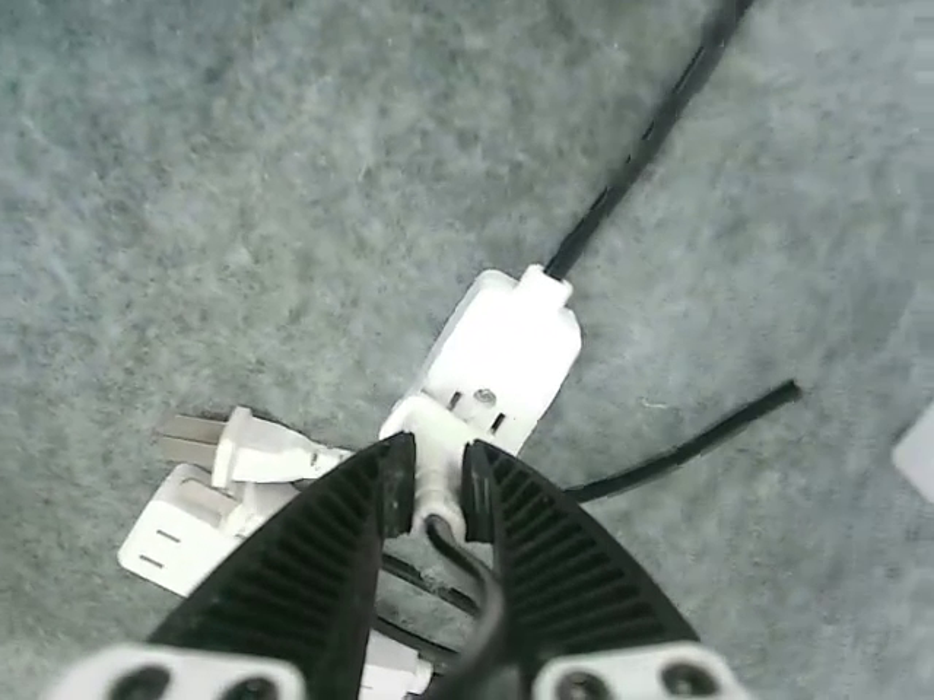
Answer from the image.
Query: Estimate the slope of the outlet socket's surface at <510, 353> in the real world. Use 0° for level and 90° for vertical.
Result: 17 degrees
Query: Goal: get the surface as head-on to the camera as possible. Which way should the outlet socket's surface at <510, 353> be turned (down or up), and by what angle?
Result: turn it up by 11 degrees
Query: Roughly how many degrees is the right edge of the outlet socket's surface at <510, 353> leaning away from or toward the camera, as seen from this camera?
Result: away by 8 degrees
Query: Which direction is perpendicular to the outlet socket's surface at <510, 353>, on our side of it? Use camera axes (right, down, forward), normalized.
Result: [0.07, 0.18, -0.98]
